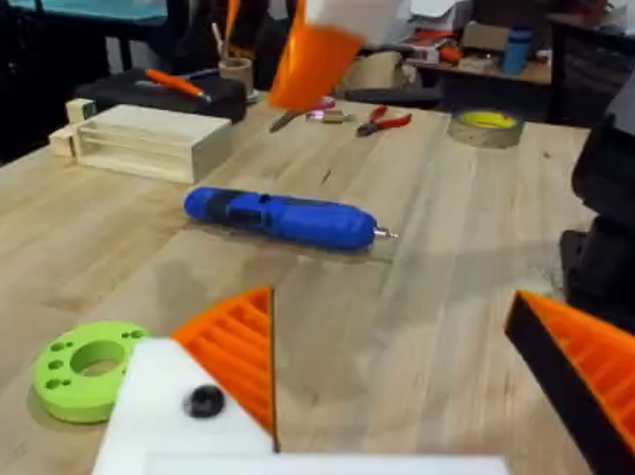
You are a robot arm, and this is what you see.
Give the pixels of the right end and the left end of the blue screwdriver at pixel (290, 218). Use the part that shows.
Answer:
(396, 237) and (185, 200)
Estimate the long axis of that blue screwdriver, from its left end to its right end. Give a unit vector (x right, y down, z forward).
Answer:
[0.95, 0.18, -0.27]
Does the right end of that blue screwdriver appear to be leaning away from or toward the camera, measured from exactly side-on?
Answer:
toward
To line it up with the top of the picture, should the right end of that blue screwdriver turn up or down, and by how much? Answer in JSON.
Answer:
{"turn": "up", "degrees": 10}
